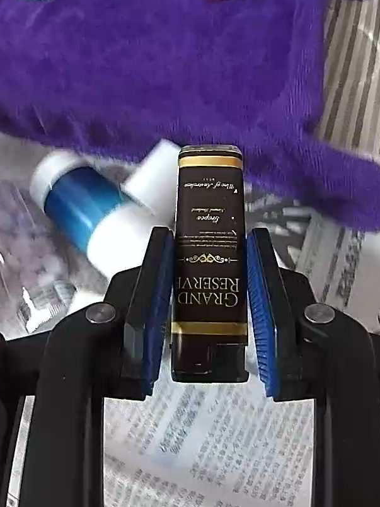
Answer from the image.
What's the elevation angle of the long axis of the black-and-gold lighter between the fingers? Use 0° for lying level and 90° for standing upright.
2°

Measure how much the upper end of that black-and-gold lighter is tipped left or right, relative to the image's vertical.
left by 1°

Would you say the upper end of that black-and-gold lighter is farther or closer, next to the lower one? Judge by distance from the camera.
farther

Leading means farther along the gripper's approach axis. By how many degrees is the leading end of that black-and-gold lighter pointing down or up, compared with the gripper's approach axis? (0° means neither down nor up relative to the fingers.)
up by 42°

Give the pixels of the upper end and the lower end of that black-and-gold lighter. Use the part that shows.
(x=208, y=145) and (x=212, y=383)

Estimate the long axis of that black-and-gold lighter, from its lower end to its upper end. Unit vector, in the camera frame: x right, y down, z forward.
(0.01, -0.96, 0.28)

